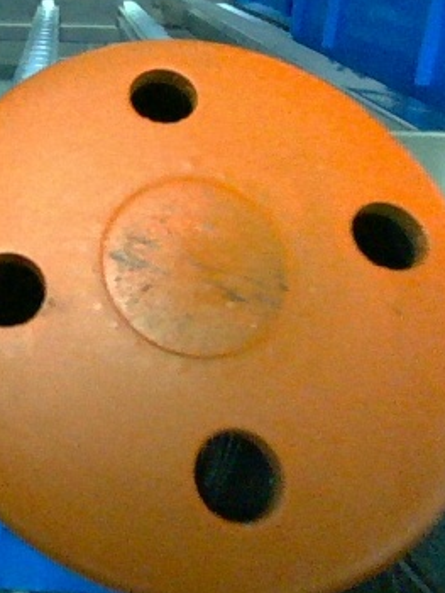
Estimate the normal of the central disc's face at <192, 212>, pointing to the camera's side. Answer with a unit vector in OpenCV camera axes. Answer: (0.19, -0.17, -0.97)
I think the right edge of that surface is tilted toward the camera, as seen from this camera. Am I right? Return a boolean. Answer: false
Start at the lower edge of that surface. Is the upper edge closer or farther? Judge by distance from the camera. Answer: farther
